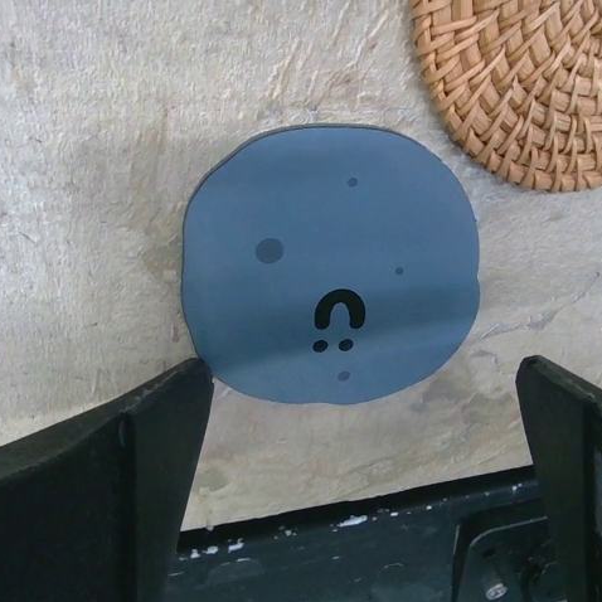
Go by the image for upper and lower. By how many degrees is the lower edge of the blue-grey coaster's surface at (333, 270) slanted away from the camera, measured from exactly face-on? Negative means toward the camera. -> 28
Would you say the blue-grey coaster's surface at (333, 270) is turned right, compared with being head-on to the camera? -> Yes
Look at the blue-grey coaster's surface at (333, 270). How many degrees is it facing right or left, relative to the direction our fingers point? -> Right by 16°
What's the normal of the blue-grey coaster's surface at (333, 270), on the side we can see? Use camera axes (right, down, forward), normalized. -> [0.17, 0.50, -0.85]
